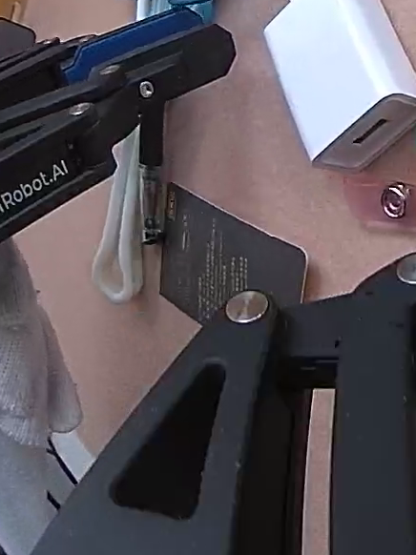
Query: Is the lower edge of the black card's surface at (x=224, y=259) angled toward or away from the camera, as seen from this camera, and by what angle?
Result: Away from the camera by 2 degrees.
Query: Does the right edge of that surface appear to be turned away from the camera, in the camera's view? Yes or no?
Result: No.
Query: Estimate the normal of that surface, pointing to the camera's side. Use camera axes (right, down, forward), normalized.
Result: x=-0.83, y=0.05, z=-0.56
